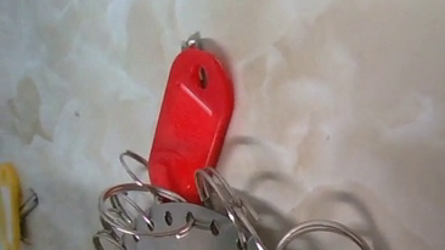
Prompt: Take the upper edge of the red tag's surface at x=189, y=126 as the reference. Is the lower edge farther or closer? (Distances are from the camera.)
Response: farther

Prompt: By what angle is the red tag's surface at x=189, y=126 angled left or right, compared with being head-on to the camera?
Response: left by 55 degrees

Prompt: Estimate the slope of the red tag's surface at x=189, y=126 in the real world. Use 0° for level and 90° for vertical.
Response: 4 degrees

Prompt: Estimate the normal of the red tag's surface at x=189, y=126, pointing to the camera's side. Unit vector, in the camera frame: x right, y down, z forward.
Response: (-0.78, 0.07, -0.62)

